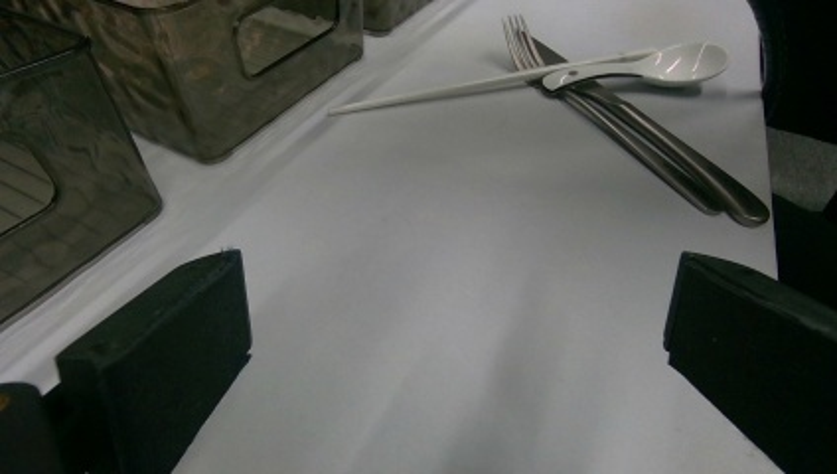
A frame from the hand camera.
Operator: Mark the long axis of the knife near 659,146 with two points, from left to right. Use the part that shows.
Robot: 570,77 and 760,225
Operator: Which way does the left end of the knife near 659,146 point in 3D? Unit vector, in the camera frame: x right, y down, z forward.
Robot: [-0.44, -0.70, 0.56]
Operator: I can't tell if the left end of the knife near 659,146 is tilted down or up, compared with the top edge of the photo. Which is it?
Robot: up
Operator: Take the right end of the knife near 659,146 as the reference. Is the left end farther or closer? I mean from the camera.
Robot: farther
